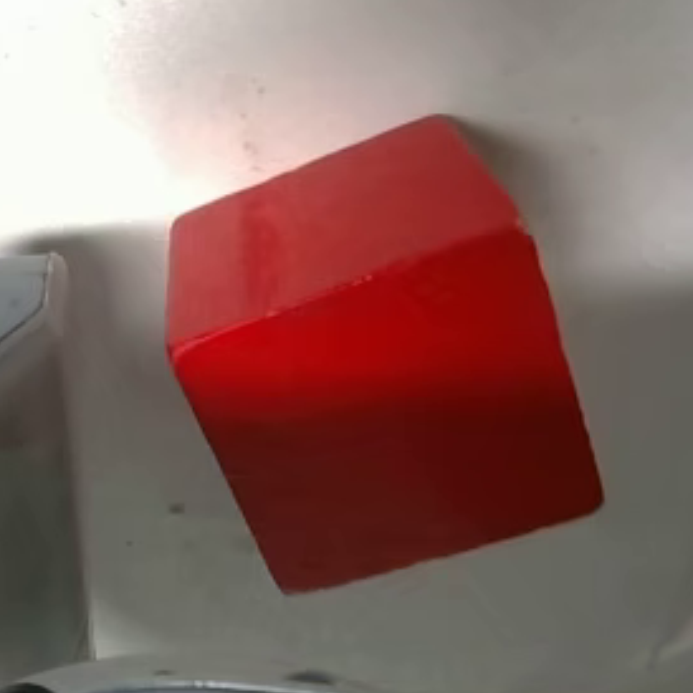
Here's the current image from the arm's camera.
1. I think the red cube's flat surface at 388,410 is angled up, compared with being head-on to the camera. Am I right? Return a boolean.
False
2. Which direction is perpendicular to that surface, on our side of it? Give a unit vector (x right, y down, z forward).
[0.14, 0.44, -0.89]
